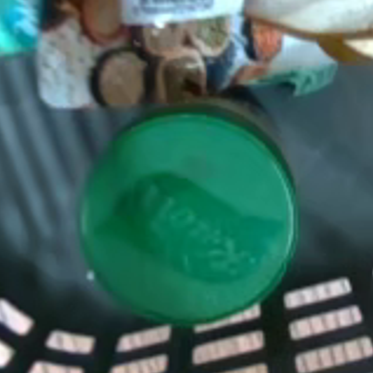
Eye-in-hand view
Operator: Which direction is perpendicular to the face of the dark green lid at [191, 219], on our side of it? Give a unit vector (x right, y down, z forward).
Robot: [-0.09, 0.21, -0.97]
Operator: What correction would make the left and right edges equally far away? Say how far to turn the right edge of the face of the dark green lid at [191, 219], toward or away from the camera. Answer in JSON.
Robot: {"turn": "away", "degrees": 5}
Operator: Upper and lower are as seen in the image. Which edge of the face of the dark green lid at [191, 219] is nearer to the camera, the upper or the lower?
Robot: the upper edge
